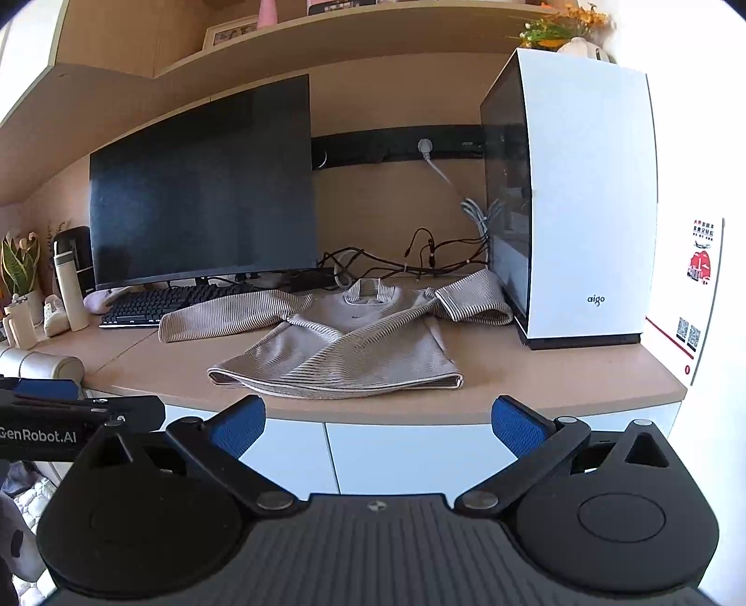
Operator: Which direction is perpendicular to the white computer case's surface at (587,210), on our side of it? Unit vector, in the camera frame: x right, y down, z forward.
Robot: [-0.15, 0.33, -0.93]
